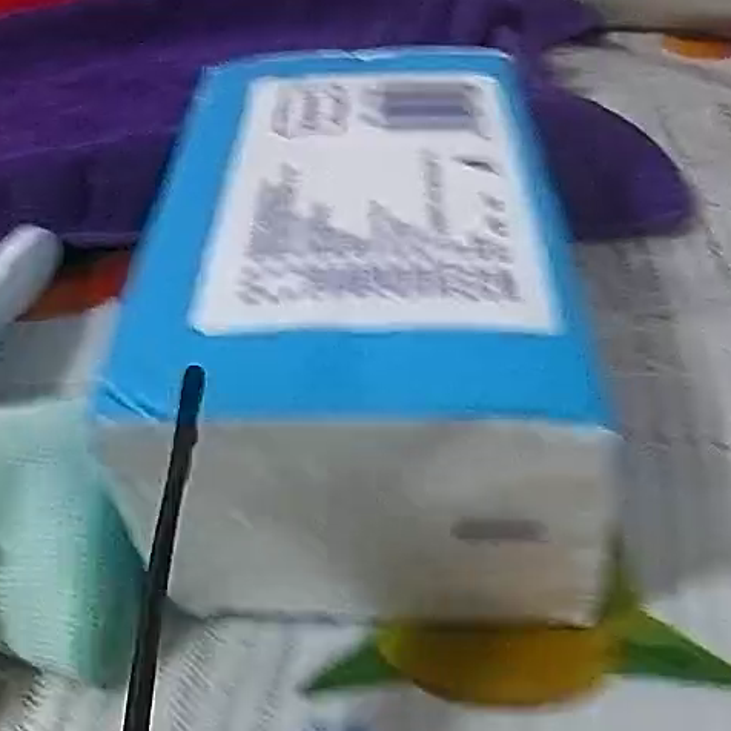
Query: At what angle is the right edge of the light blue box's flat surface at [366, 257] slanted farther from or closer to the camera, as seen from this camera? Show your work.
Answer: Normal (right, down, forward): [-0.06, -0.76, -0.64]
Result: 7 deg closer to the camera.
